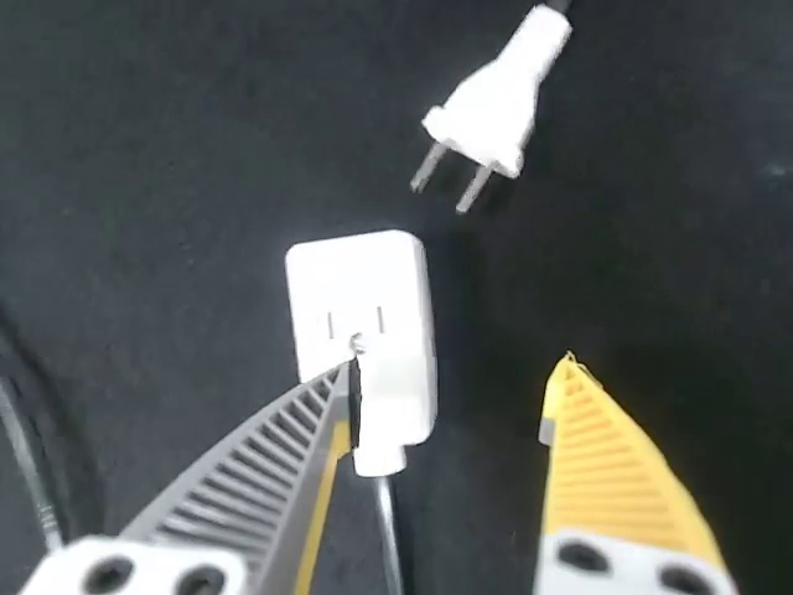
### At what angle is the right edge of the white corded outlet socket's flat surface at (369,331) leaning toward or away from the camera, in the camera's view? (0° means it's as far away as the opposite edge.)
toward by 14 deg

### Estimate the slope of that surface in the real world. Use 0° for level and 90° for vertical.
3 deg

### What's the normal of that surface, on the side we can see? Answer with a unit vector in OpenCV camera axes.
x=-0.20, y=-0.02, z=-0.98

